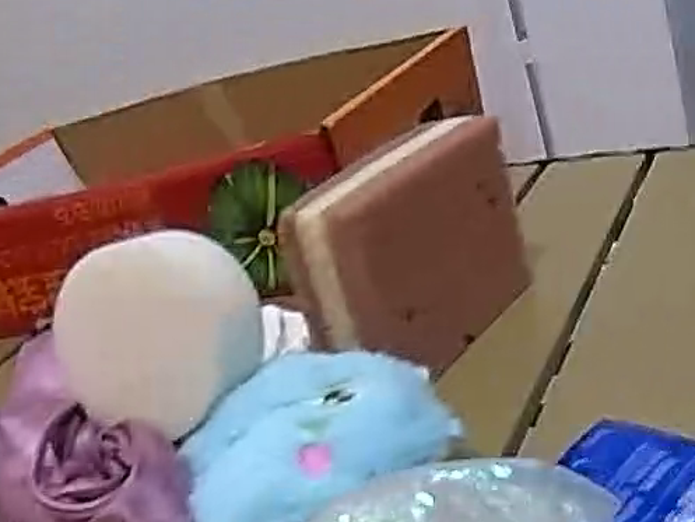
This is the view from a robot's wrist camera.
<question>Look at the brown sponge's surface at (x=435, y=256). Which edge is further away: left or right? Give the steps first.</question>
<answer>Normal (right, down, forward): (0.75, 0.00, -0.66)
Result: right</answer>
